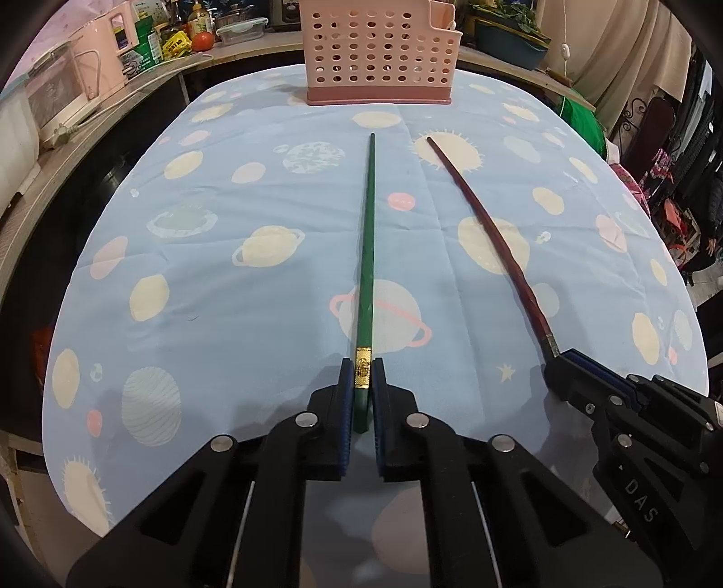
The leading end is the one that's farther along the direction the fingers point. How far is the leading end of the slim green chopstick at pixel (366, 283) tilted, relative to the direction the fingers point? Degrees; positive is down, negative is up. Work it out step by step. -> Ends: upper (372, 133); lower (359, 433)
Axis, lower to upper (right, down, forward): x=0.05, y=-0.86, z=0.50
Fingers: x=-0.01, y=-0.27, z=0.96
Result: -45
